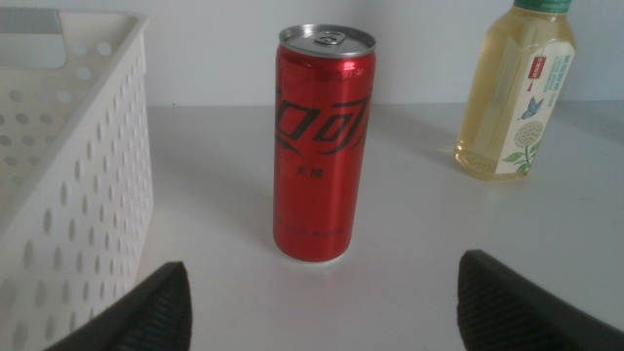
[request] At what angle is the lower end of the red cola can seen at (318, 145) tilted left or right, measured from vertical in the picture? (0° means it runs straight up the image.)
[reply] left by 3°
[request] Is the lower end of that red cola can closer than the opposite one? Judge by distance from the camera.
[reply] no
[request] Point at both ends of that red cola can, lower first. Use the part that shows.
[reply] (311, 261) and (325, 24)
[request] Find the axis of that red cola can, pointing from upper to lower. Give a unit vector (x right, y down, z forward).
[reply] x=-0.04, y=0.81, z=0.58
